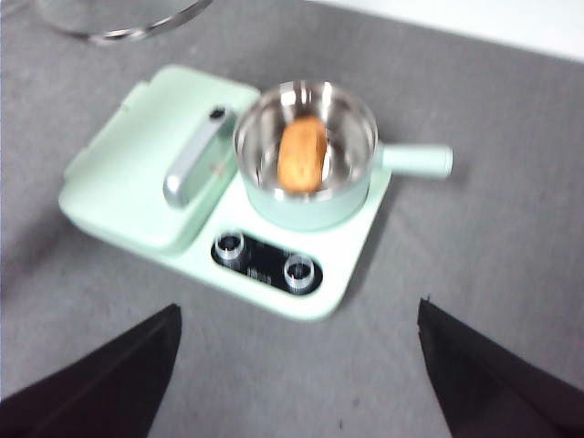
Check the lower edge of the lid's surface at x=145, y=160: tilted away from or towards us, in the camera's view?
towards
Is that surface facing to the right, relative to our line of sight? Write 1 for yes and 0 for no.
0
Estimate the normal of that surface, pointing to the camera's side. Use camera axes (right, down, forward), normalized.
x=-0.09, y=-0.44, z=-0.89
